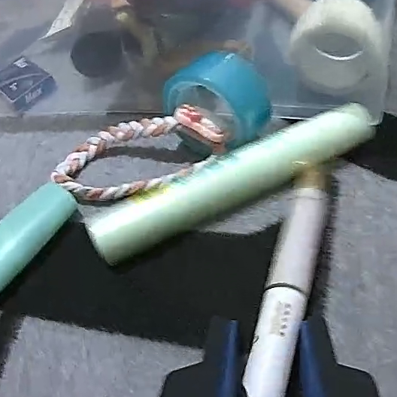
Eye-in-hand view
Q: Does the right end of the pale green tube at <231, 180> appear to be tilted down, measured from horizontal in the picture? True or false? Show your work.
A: Ends: right <369, 114>; left <96, 249>
Result: false
